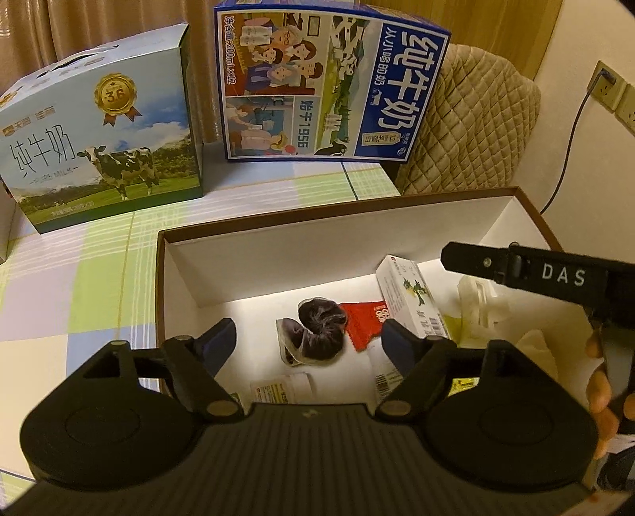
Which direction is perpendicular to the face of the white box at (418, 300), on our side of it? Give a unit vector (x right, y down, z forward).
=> [0.28, -0.71, -0.65]
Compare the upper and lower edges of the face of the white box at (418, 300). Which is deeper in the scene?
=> the upper edge
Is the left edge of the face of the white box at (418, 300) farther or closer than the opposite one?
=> closer
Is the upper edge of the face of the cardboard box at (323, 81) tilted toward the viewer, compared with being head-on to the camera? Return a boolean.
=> true
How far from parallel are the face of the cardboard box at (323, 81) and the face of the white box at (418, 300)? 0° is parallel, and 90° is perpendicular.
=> 79°
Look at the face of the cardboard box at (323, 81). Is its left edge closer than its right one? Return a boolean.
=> true
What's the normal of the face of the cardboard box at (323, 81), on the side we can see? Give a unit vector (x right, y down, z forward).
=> [0.13, 0.83, -0.55]
